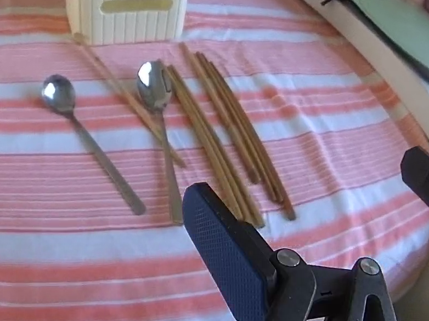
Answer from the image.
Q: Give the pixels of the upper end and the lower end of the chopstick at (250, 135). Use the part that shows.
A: (201, 51) and (290, 222)
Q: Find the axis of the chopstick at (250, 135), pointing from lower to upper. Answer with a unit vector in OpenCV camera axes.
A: x=-0.35, y=-0.78, z=0.52
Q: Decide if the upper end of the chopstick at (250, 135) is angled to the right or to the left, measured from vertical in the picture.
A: Left
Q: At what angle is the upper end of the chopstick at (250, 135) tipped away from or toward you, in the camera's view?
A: Away by 35°
